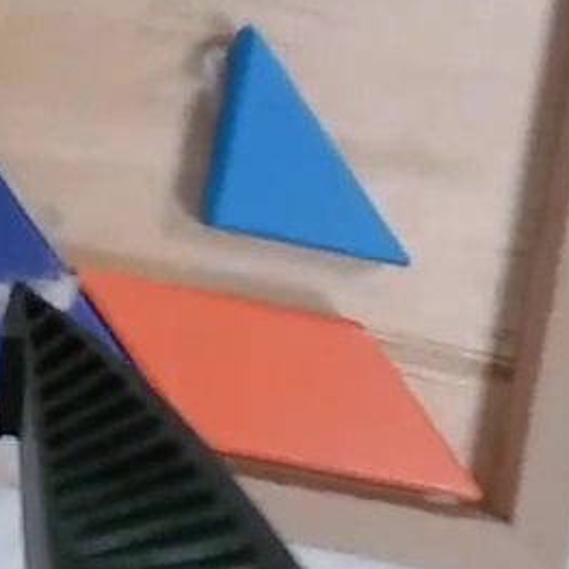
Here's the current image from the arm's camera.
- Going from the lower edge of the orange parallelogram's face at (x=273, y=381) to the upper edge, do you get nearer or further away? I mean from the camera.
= nearer
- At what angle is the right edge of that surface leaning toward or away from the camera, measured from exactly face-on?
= 16 deg away
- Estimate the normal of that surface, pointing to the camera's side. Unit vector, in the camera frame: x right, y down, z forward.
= [0.28, 0.08, -0.96]
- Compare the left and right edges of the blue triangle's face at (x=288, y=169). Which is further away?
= right
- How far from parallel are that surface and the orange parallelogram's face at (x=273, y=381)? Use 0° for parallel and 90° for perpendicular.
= 1 deg
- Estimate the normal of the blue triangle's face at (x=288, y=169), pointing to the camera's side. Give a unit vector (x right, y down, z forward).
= [0.29, 0.09, -0.95]
